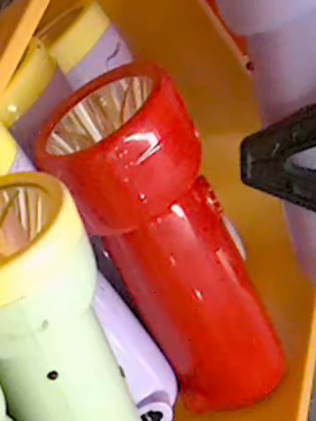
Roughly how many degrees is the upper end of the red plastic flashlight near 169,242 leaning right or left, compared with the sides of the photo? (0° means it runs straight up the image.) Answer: 24 degrees left
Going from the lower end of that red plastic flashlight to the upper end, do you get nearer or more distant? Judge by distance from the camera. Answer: Nearer
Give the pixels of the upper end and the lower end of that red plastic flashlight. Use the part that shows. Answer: 94,79 and 244,406
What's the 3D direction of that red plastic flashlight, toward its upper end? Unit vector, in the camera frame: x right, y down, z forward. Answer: [-0.37, -0.75, -0.56]
